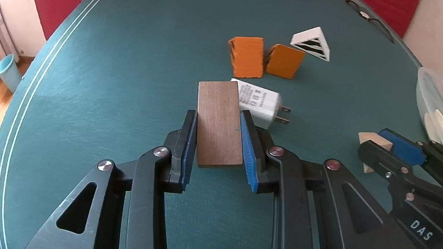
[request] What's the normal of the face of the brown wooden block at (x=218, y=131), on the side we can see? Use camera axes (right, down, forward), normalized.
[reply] [0.03, -0.27, -0.96]
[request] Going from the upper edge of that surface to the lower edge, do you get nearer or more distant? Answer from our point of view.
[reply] nearer
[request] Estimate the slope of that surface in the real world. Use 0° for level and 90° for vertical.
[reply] 12 degrees
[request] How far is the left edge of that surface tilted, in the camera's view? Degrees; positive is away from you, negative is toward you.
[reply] -1
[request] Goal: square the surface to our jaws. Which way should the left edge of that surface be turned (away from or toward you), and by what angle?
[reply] turn it away from me by 1 degree
